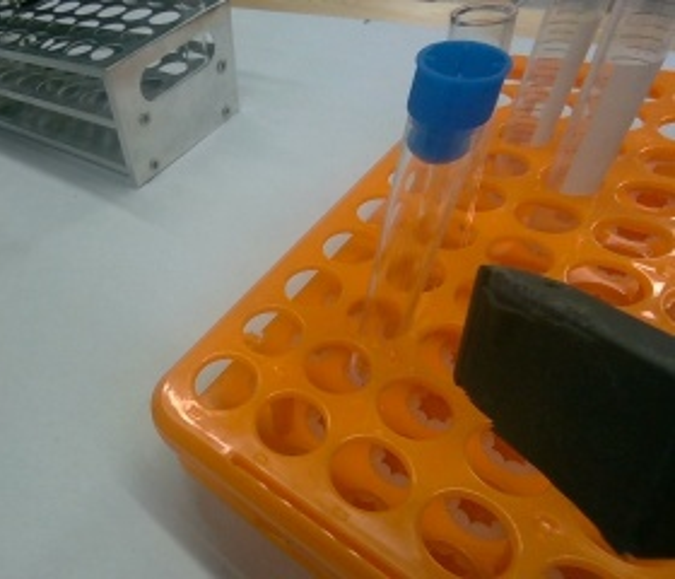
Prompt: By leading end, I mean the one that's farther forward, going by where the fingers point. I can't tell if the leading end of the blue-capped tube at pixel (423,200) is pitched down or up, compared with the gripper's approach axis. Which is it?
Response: Down

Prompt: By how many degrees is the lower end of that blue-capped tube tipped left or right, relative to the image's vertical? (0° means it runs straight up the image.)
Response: Left by 15 degrees

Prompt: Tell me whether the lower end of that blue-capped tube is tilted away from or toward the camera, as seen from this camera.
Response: Away

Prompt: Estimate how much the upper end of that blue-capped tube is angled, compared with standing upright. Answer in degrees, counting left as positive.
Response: -3

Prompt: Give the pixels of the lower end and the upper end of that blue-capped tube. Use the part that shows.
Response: (386,341) and (465,41)

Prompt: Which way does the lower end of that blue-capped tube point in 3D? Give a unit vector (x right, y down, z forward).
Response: (-0.07, 0.62, 0.78)

